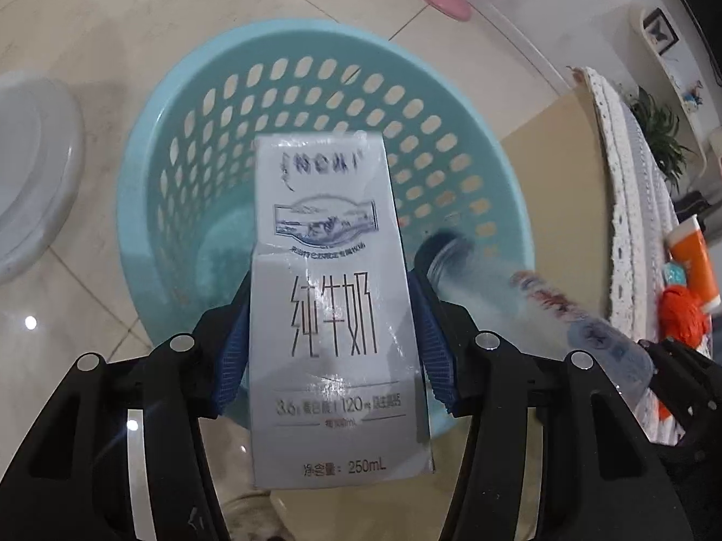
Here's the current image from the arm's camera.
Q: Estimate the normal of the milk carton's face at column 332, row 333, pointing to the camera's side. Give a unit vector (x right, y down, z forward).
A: [0.14, -0.31, -0.94]
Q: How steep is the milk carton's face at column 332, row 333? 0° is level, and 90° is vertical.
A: 21 deg
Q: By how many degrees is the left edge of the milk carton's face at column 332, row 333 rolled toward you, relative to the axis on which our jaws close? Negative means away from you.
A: 3
